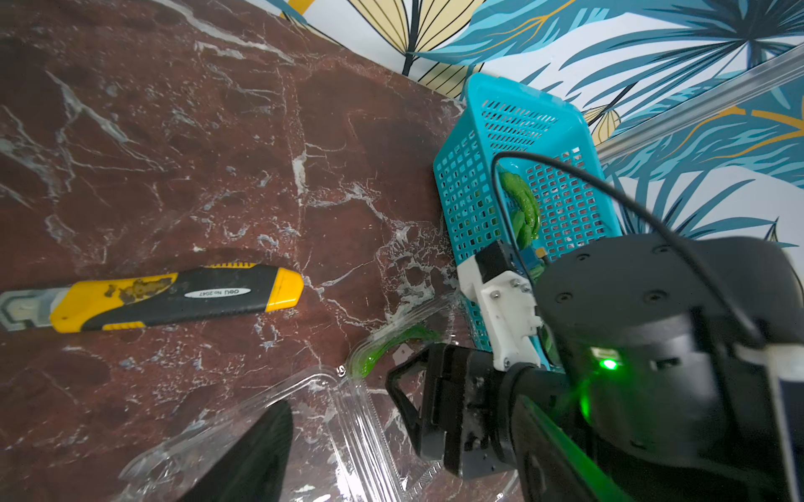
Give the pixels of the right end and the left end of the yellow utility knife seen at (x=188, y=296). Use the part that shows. (x=302, y=282) and (x=0, y=320)
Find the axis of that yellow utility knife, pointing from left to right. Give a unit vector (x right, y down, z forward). x=0.85, y=-0.07, z=0.52
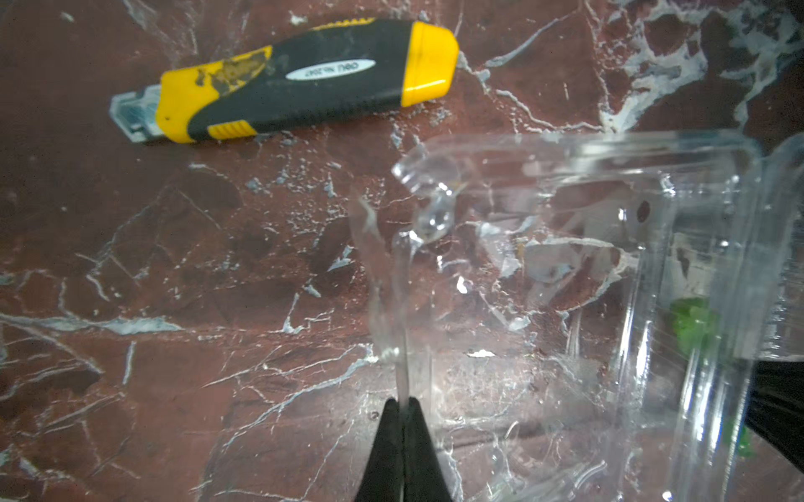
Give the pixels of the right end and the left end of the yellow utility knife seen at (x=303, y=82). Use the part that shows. (x=458, y=46) and (x=117, y=126)
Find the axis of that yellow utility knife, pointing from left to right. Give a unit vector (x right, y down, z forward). x=0.97, y=-0.22, z=0.02
